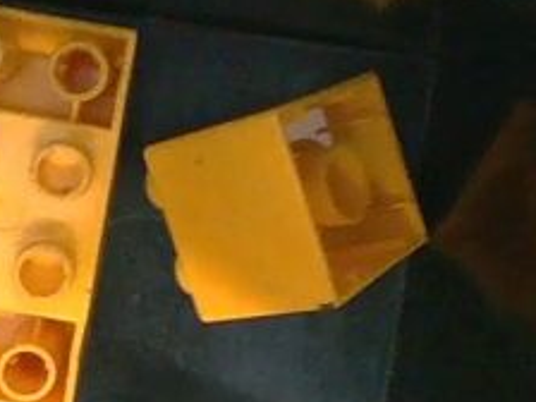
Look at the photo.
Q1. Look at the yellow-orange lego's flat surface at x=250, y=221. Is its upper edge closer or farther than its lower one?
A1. closer

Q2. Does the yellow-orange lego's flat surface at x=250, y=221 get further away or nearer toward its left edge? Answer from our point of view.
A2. further away

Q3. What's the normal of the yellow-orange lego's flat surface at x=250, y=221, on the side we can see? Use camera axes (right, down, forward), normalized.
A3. x=-0.55, y=0.24, z=-0.80

